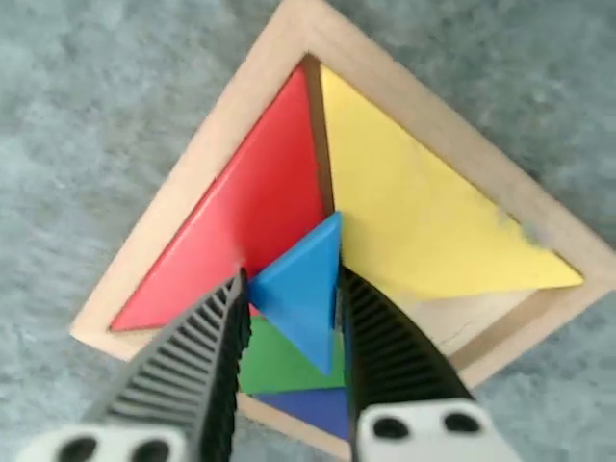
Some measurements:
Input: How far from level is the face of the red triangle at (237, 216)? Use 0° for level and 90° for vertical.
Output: 1 deg
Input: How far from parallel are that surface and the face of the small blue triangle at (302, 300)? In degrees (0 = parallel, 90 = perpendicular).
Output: 8 deg
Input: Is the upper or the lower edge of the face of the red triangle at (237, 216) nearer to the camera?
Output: The upper edge
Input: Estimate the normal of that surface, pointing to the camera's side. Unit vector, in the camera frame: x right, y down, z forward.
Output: [0.03, 0.51, -0.86]
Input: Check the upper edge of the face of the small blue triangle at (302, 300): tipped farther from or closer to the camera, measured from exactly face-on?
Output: Closer to the camera
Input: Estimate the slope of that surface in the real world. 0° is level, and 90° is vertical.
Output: 8 deg
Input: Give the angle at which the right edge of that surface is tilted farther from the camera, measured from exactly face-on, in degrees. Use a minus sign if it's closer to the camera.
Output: -8
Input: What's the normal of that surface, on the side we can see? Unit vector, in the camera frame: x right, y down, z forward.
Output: [-0.11, 0.46, -0.88]
